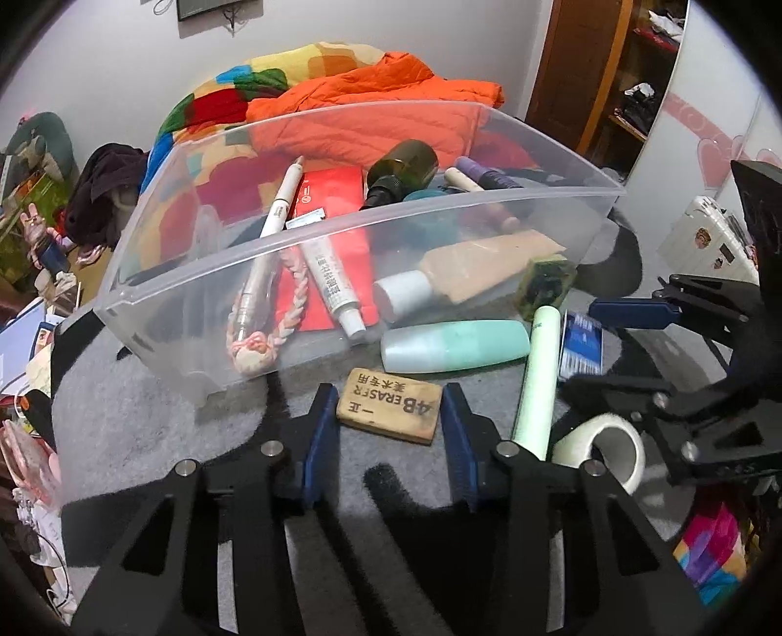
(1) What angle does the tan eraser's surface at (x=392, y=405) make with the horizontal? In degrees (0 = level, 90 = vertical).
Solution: 3°.
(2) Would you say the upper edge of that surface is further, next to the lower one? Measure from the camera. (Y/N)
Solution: Y
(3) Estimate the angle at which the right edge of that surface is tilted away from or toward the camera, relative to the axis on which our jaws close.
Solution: 1° away.
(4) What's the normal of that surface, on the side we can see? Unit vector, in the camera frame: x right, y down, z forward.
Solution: x=0.03, y=-0.56, z=-0.83
